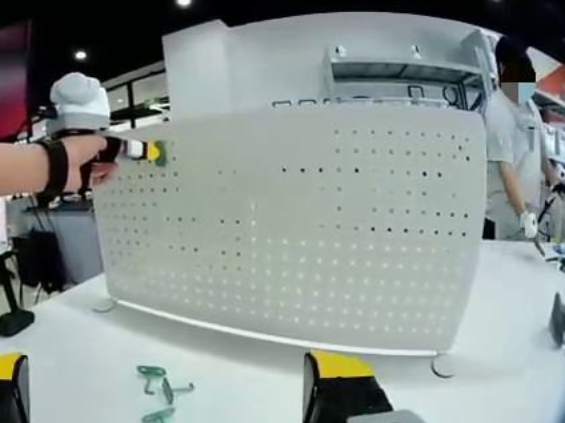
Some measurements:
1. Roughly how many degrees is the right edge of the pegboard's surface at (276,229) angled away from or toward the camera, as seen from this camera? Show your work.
Normal (right, down, forward): (-0.19, 0.19, -0.96)
Result: toward by 13 deg
